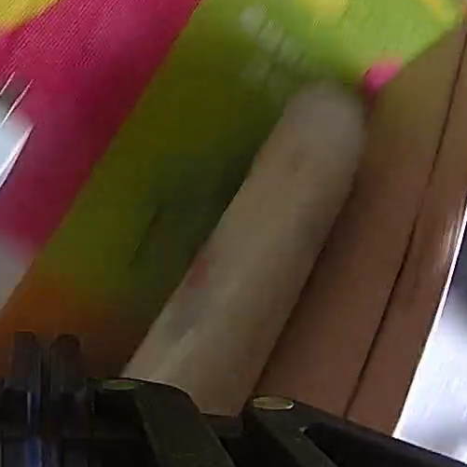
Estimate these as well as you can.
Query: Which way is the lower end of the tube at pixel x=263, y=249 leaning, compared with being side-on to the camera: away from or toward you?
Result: toward
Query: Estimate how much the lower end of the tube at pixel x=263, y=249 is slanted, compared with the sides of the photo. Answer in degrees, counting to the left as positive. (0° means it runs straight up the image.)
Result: 27
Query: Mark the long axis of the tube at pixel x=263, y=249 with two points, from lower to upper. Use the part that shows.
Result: x=179, y=406 and x=338, y=87
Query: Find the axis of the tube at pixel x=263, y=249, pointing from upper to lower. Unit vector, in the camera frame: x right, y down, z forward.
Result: [-0.41, 0.76, -0.51]
